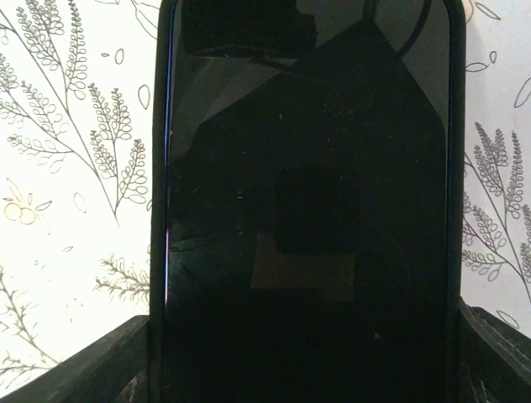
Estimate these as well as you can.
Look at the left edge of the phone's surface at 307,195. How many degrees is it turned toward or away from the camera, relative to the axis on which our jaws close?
3 deg toward the camera.

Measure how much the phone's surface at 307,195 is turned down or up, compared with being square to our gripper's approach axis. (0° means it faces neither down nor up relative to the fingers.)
25 deg up.

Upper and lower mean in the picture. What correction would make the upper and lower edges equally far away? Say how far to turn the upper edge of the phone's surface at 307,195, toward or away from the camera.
Turn it 1 deg toward the camera.

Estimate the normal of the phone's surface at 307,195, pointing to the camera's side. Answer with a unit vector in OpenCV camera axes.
[-0.08, -0.01, -1.00]

